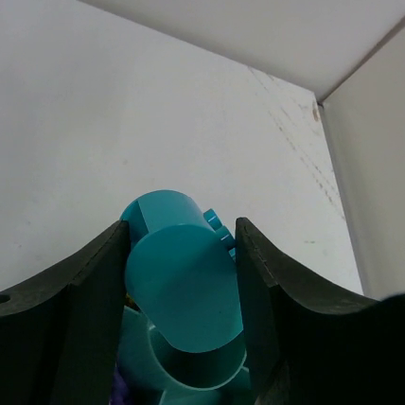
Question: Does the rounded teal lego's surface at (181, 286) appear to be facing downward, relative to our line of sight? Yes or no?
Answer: yes

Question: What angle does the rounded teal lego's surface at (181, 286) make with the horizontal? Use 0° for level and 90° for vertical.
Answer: 51°

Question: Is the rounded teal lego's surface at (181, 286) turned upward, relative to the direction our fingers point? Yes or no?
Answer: yes

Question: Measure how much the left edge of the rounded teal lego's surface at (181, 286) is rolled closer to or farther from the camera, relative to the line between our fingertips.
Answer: closer by 12°

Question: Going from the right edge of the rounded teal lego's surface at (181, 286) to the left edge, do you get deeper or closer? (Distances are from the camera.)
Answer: closer

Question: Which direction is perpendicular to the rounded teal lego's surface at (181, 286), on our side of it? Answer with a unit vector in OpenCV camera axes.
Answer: [0.22, 0.35, -0.91]

